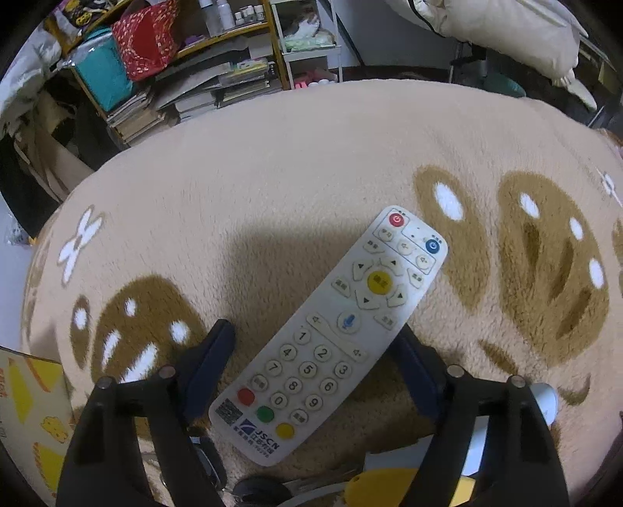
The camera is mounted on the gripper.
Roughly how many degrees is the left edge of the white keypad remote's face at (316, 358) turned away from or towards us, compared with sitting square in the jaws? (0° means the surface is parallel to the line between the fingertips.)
5 degrees away

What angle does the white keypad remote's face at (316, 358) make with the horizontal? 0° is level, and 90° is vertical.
4 degrees

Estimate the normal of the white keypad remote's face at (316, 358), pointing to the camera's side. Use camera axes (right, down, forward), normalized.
(-0.08, -0.38, -0.92)

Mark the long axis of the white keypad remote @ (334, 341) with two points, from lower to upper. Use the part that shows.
(228, 442) and (428, 225)

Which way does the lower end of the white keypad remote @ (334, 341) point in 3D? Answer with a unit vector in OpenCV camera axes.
(-0.68, 0.70, -0.22)

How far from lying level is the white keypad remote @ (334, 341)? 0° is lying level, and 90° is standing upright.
2 degrees

